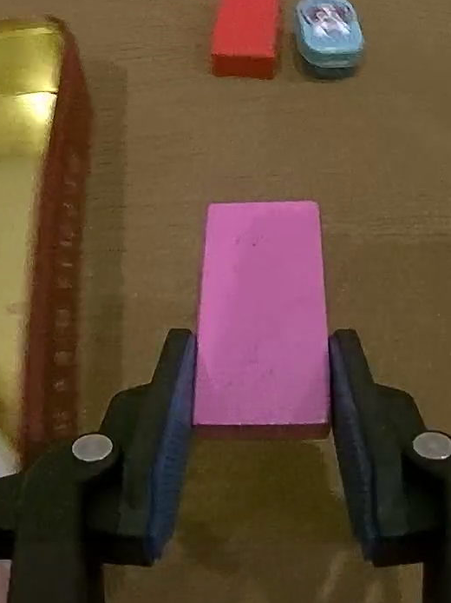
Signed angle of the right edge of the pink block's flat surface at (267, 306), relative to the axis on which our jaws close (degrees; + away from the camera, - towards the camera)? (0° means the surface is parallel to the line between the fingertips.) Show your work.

Normal (right, down, forward): x=-0.10, y=-0.48, z=-0.87
Line between the fingertips: x=1.00, y=0.01, z=-0.06
Result: -3

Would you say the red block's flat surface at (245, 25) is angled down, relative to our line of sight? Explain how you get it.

Normal (right, down, forward): x=0.02, y=-0.32, z=-0.95
Result: No.

